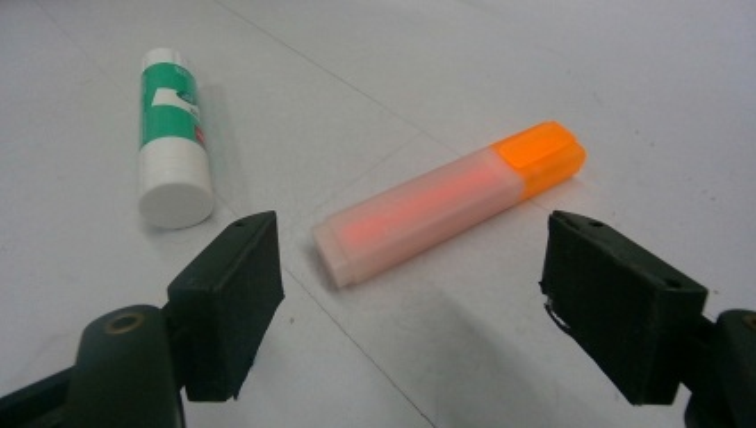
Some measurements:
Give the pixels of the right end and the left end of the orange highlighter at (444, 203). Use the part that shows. (578, 137) and (323, 262)
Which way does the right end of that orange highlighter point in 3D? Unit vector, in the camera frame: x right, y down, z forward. [0.87, -0.41, 0.26]
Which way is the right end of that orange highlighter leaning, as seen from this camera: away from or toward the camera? Away from the camera
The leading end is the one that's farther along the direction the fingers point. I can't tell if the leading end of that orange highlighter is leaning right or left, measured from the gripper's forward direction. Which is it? Right
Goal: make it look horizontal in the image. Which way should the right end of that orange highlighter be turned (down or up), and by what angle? Turn it down by 26°
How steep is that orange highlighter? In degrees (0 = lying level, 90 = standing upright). 2°
